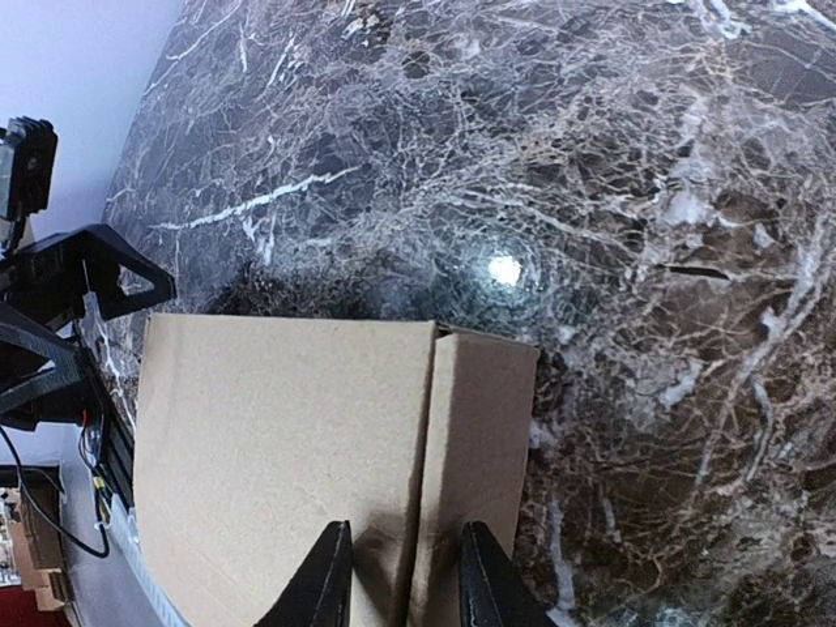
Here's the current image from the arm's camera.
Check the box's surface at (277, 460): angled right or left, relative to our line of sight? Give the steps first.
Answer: Normal (right, down, forward): x=-0.61, y=-0.15, z=-0.78
Result: Left
